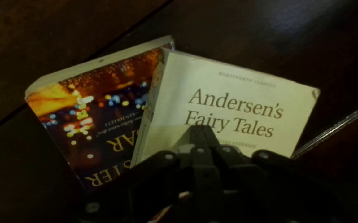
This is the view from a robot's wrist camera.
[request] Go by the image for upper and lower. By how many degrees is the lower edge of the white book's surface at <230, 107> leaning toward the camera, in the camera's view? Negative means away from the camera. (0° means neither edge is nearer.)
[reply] -21
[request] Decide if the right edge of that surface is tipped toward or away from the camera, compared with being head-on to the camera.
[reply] Away.
